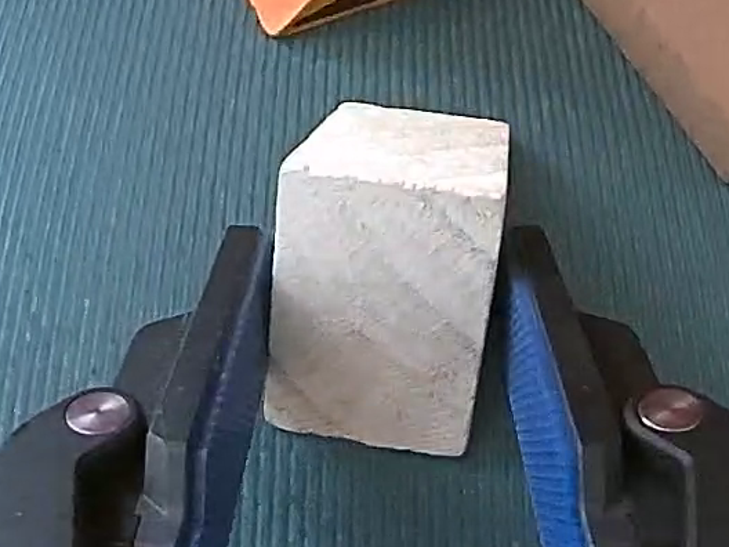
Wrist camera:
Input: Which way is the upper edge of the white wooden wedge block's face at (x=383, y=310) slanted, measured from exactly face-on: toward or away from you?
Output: Toward
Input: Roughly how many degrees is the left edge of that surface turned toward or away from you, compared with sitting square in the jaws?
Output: Away by 7 degrees
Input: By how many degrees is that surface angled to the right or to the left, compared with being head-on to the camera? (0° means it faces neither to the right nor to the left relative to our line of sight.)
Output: Left by 8 degrees
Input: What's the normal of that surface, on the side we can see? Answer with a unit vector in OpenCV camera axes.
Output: [-0.14, 0.39, -0.91]
